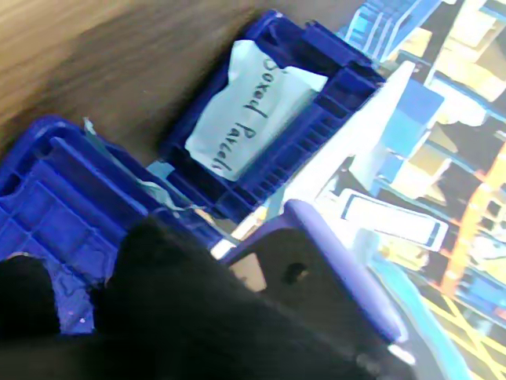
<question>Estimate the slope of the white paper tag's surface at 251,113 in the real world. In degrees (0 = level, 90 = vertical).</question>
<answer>81 deg</answer>
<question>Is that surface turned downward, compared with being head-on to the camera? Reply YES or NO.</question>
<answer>YES</answer>
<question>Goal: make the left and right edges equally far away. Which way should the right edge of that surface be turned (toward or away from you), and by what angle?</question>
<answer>turn it 7 deg away from me</answer>
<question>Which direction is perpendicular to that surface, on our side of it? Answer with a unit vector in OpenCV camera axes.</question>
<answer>x=-0.12, y=0.30, z=-0.95</answer>
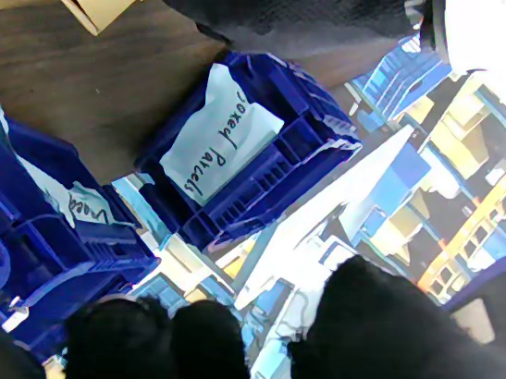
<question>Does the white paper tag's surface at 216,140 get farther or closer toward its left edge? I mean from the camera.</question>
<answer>farther</answer>
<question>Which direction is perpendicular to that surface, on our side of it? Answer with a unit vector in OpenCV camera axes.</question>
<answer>x=-0.25, y=0.24, z=-0.94</answer>
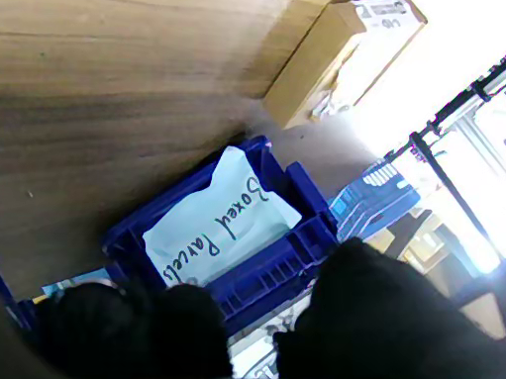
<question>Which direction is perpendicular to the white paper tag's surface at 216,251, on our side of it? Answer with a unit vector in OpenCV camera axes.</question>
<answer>x=0.05, y=-0.26, z=-0.96</answer>
